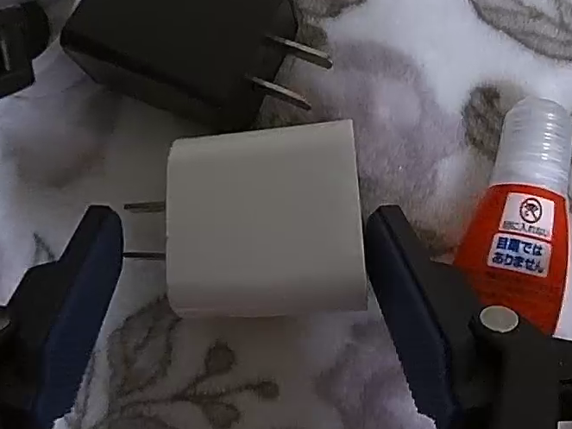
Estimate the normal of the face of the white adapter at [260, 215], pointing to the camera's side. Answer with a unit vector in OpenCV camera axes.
x=-0.13, y=-0.15, z=-0.98

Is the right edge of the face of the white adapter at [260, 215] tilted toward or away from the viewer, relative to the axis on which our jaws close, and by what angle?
Toward by 12 degrees.

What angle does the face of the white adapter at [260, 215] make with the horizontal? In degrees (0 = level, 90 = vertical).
3 degrees.

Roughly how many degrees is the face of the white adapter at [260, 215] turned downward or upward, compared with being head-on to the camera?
Up by 9 degrees.

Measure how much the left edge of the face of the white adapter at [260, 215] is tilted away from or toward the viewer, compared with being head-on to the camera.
Away by 10 degrees.

